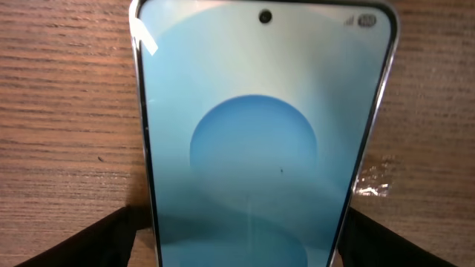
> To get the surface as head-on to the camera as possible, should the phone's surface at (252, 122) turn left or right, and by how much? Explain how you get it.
Normal (right, down, forward): [0.02, 0.34, -0.94]
Result: turn it 5 degrees left
